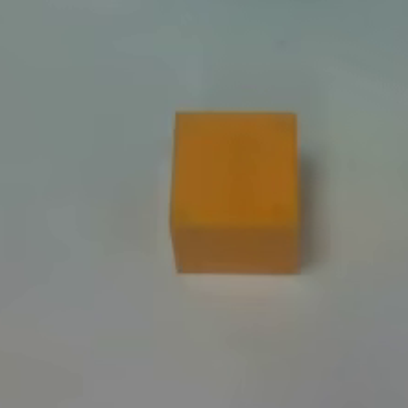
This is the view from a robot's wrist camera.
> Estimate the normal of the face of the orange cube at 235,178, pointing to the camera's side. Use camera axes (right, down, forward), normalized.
[-0.02, -0.39, -0.92]
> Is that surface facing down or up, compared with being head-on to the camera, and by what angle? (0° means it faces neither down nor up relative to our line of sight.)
up by 24 deg
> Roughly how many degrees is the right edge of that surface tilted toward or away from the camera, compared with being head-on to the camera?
0 deg
